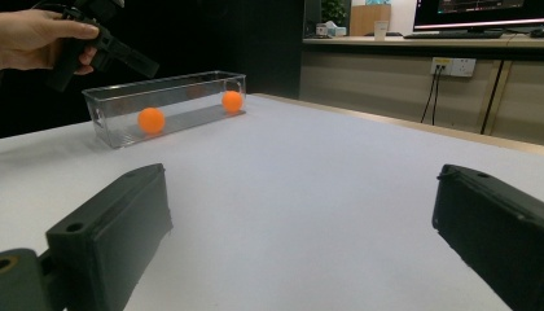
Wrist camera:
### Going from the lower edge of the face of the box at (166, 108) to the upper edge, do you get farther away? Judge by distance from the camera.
no

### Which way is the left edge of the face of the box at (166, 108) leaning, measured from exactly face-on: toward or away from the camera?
toward

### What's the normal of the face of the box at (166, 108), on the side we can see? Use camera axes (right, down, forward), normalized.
(0.70, 0.36, -0.61)

